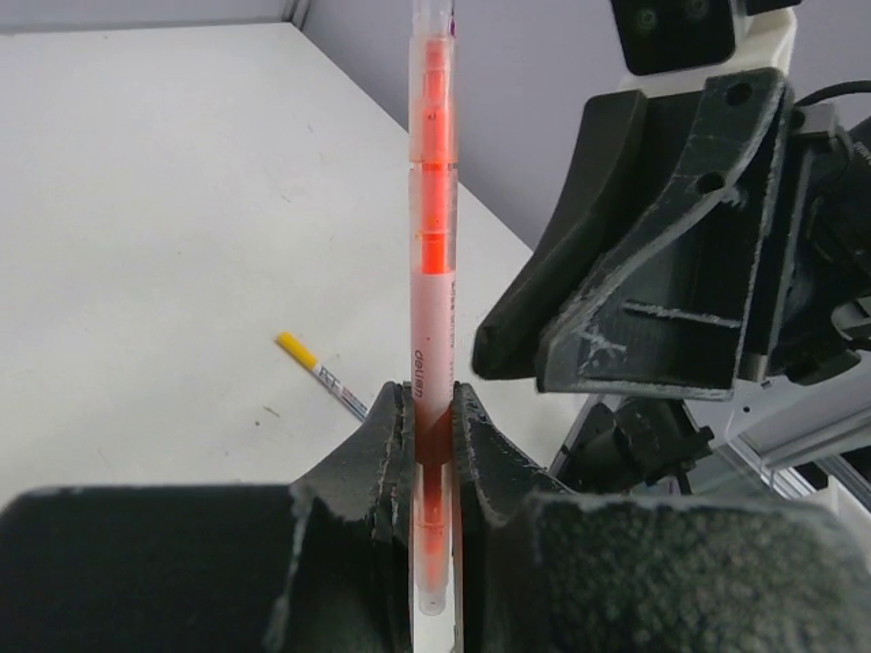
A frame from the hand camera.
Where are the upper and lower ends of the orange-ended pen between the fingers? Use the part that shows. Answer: (x=432, y=0) and (x=434, y=614)
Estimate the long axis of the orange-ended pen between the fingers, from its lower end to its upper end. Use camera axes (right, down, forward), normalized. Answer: [0.00, -0.96, -0.29]
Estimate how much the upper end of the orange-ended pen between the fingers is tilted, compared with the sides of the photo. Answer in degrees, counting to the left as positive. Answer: 0
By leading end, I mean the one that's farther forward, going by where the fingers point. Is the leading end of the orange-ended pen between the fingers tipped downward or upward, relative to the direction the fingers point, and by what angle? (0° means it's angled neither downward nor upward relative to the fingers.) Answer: 57 degrees upward.
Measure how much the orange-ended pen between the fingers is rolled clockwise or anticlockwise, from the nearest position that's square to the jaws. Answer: 0 degrees.
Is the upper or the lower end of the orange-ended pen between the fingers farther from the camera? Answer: The lower end.
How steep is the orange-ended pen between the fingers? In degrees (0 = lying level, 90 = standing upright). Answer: 46 degrees.
